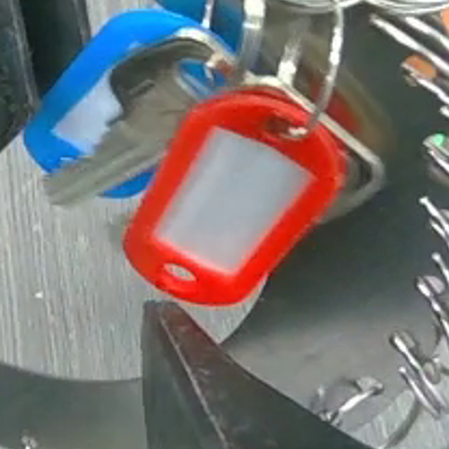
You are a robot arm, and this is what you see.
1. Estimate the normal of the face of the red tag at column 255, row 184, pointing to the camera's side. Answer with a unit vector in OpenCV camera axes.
[-0.15, 0.43, -0.89]
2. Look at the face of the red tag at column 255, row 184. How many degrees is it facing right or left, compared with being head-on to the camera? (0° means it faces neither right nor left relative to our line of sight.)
7° left
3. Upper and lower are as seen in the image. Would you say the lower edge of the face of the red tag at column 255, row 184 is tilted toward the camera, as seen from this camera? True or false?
false
